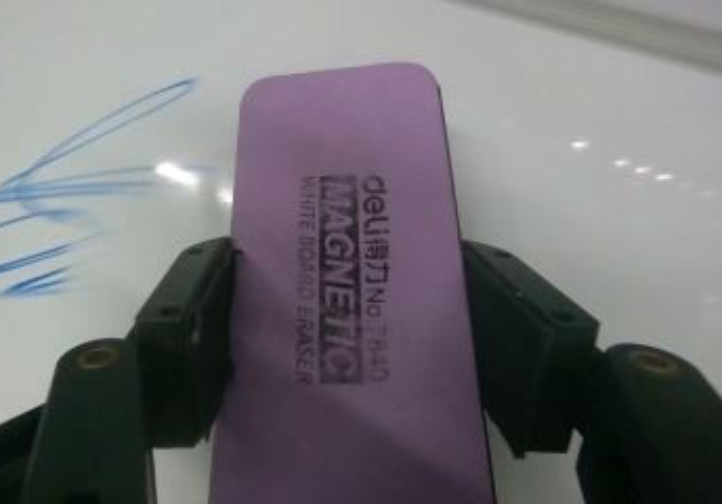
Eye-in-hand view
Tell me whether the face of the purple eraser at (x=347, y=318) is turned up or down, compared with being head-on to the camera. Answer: Up.
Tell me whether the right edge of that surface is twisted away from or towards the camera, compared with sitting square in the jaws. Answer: Towards.
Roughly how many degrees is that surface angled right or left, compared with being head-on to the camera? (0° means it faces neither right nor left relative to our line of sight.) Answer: Left by 2°.
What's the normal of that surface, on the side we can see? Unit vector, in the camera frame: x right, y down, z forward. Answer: x=-0.02, y=-0.32, z=-0.95
